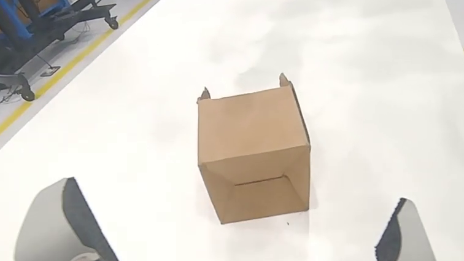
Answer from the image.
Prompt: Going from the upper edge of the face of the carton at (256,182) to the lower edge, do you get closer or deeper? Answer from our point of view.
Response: deeper

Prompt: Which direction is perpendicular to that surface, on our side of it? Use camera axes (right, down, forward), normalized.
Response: (0.05, 0.63, -0.77)

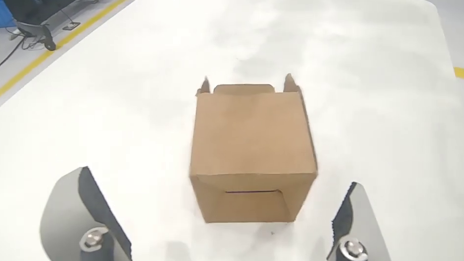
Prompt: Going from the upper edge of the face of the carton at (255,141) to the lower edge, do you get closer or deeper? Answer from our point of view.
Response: closer

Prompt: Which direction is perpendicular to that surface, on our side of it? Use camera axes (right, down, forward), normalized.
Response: (-0.05, -0.69, -0.72)

